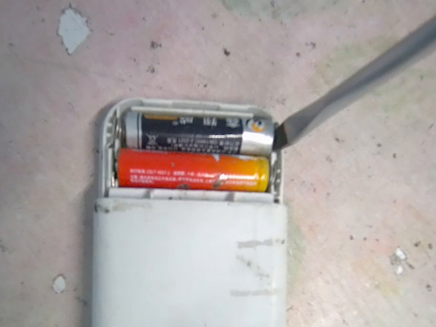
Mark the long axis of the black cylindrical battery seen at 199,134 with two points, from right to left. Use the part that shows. 273,140 and 124,128
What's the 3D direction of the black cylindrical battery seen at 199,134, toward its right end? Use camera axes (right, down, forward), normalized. x=0.98, y=0.07, z=0.21
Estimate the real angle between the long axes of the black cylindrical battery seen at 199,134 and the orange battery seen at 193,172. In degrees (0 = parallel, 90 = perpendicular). 2 degrees
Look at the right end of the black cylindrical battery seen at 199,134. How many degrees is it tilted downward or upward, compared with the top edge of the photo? downward by 4 degrees
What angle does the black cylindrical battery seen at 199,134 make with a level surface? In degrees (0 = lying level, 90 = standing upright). 2 degrees
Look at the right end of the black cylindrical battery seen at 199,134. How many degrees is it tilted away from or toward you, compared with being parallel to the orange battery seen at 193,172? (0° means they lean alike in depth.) toward me by 2 degrees
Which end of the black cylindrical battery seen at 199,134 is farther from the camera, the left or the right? the right end
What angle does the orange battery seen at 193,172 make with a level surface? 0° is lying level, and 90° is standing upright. 3 degrees
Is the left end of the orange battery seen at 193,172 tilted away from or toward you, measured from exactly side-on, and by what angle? toward me by 10 degrees
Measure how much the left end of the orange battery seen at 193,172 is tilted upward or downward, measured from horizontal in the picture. upward by 2 degrees
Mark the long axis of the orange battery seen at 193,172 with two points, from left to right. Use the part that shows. 118,169 and 269,175
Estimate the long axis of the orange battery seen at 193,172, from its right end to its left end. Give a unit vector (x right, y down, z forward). x=-0.97, y=-0.05, z=-0.24
